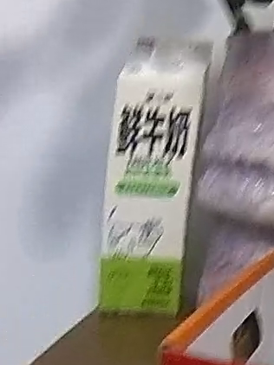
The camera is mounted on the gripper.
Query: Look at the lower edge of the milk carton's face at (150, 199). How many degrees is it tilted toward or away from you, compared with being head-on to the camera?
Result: Away by 8 degrees.
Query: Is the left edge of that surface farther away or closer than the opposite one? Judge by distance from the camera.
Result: Farther away.
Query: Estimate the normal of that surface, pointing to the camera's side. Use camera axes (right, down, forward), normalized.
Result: x=-0.16, y=0.11, z=-0.98
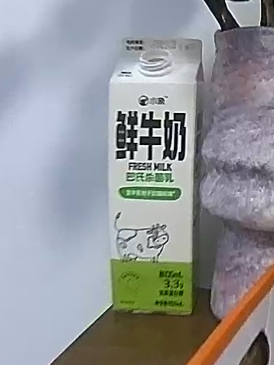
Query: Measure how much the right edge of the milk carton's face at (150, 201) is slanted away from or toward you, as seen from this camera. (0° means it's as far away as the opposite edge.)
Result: Toward by 10 degrees.
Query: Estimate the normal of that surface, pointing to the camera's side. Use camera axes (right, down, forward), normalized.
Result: x=-0.20, y=0.19, z=-0.96
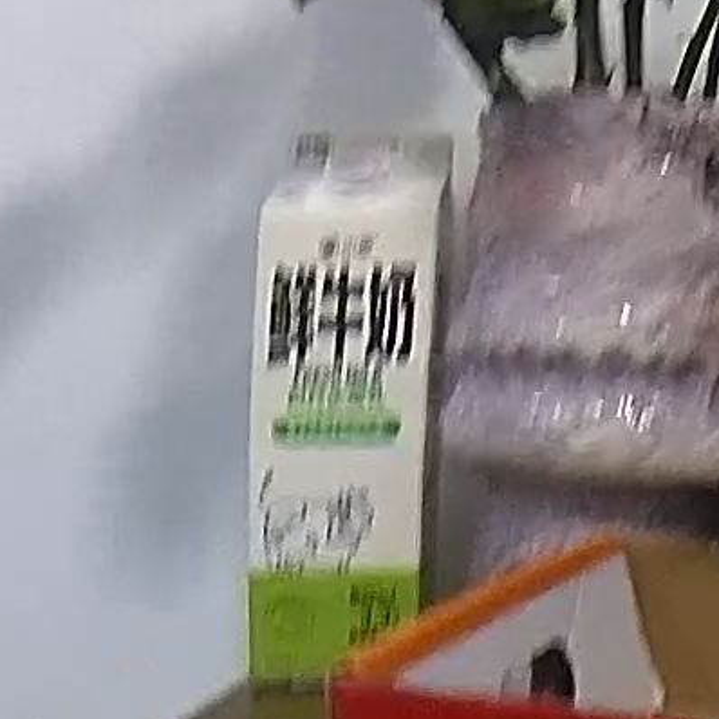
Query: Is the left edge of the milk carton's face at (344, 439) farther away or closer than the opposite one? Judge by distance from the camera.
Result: Farther away.
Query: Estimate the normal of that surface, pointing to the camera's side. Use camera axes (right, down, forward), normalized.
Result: x=-0.16, y=0.01, z=-0.99
